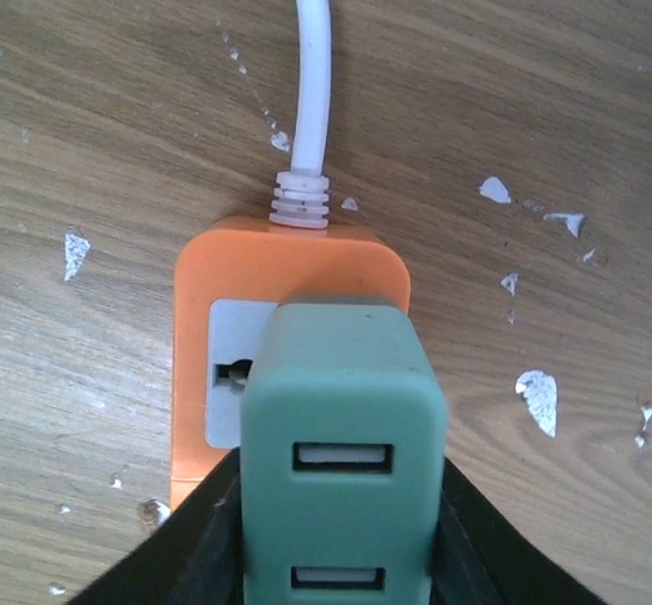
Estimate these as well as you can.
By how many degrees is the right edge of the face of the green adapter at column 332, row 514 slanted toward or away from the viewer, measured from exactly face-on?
2 degrees away from the viewer
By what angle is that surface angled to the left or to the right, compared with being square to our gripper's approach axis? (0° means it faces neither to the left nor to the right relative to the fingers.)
2 degrees to the right
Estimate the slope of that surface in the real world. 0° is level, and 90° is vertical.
3 degrees
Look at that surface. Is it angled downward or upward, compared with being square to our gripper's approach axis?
upward
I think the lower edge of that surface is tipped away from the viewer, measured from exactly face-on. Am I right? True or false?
true
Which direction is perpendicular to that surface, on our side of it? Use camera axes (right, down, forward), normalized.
[0.02, 0.20, -0.98]
